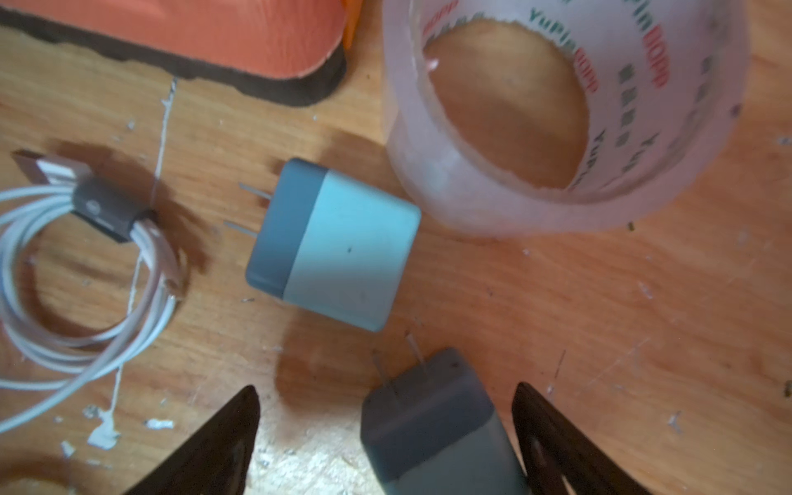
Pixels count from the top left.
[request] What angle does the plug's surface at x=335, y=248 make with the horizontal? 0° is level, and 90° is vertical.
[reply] 1°
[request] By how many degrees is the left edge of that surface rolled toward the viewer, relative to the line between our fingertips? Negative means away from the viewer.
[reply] 3
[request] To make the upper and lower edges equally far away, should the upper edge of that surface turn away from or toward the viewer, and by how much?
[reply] turn it toward the viewer by 2°
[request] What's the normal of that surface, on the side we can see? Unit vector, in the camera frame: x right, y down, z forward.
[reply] (0.07, -0.03, -1.00)
